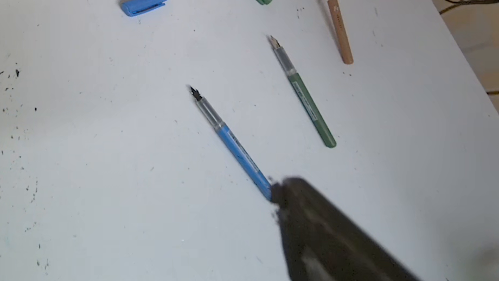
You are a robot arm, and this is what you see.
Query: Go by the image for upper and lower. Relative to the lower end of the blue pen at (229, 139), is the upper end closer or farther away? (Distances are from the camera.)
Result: Closer
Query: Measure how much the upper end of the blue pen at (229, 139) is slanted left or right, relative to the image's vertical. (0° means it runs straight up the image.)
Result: Left by 37°
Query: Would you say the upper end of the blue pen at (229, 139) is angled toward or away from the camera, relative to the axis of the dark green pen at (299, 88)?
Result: Toward
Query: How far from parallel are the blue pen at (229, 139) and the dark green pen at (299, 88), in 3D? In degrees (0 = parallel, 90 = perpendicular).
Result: 17°
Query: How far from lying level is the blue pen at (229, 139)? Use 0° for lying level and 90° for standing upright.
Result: 2°
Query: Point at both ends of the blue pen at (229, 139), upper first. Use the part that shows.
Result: (190, 87) and (273, 198)
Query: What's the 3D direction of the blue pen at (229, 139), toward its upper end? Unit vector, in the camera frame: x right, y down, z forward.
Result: (-0.59, -0.75, -0.30)
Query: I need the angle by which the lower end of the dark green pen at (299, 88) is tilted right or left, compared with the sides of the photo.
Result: Right by 29°
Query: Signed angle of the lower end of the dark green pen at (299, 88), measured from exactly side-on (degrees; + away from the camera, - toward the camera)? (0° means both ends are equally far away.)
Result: 4
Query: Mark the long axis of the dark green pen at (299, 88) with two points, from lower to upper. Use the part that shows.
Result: (332, 147) and (270, 35)
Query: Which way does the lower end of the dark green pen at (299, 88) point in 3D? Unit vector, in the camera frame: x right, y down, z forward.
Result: (0.42, 0.90, 0.12)
